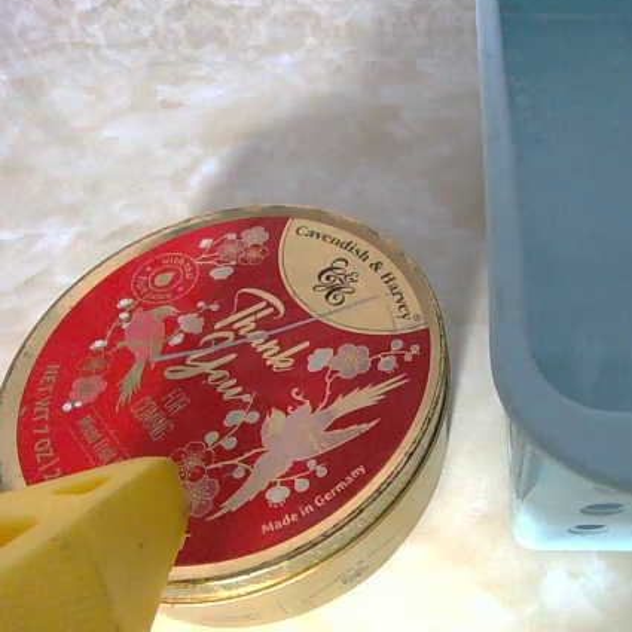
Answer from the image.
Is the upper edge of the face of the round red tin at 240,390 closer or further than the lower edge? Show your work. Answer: Normal (right, down, forward): (-0.17, -0.59, -0.79)
Result: Further.
